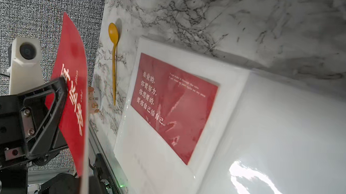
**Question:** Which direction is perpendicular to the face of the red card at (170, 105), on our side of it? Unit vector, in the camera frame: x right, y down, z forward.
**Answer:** [-0.74, -0.01, -0.67]

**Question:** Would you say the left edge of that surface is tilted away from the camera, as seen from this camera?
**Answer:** Yes.

